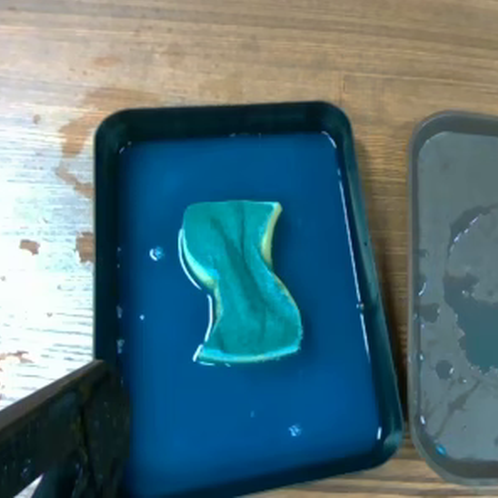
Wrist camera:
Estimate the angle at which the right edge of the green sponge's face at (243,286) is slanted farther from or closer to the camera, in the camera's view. 0 deg
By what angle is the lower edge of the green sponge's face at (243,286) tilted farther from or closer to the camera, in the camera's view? closer to the camera by 13 deg
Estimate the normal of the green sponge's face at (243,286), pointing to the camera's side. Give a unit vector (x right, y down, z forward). [0.00, -0.28, -0.96]
